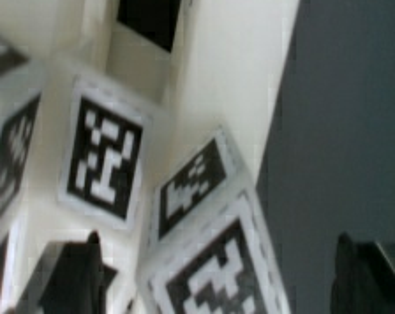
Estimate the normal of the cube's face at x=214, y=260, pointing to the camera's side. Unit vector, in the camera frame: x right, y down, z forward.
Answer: [0.09, 0.31, -0.95]
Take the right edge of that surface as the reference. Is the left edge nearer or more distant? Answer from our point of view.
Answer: Nearer
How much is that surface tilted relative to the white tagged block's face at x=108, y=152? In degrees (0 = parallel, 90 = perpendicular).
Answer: 3°
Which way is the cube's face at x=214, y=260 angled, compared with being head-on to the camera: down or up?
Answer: Down
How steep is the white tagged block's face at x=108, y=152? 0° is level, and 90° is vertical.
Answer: 4°
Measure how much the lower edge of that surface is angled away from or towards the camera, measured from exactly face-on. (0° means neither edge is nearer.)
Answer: 19° away from the camera
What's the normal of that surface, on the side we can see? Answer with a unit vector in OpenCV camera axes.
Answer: [0.05, 0.33, -0.94]
